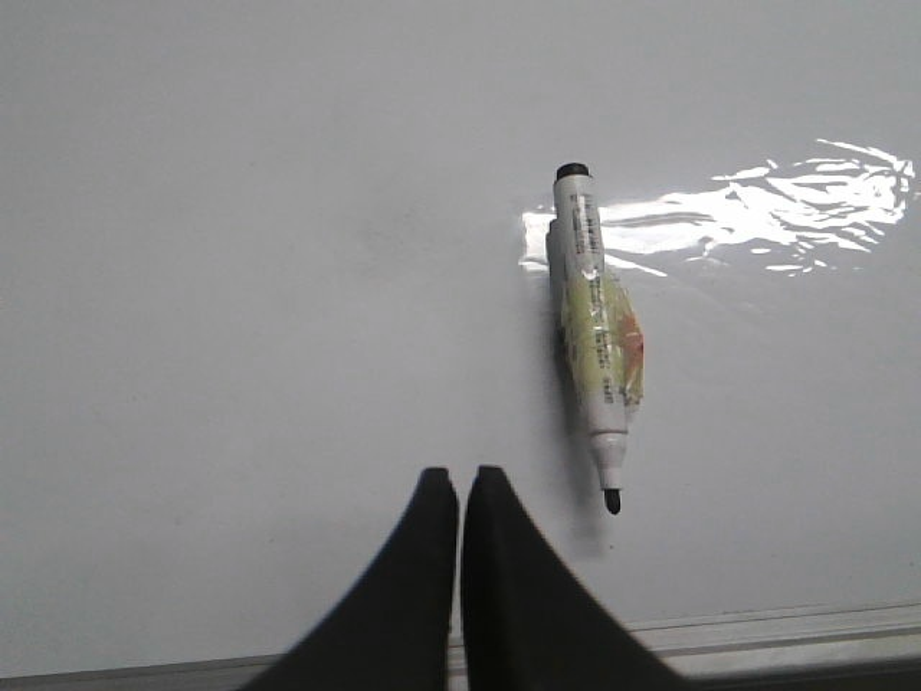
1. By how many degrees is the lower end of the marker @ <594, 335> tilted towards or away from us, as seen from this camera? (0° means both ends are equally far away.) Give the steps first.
Ends: lower <624, 512>; upper <566, 164>
Axis, upper to lower (right, down, forward): [0.10, 0.96, -0.26]
Result: Towards us by 16°.
